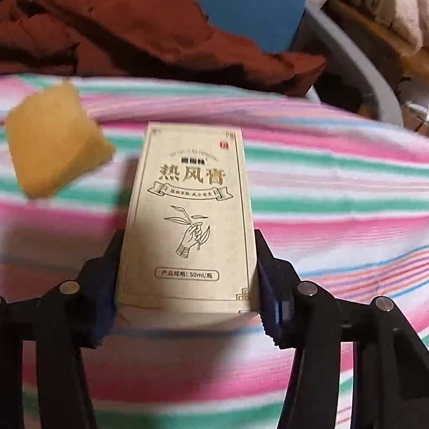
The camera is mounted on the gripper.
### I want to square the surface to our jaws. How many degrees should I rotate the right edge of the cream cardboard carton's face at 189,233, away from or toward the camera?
Turn it toward the camera by 4 degrees.

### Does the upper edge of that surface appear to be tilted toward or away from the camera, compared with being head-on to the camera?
Away from the camera.

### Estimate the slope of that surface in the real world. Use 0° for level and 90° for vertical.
5 degrees.

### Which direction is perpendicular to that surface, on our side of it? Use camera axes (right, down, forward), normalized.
x=0.15, y=-0.51, z=-0.85

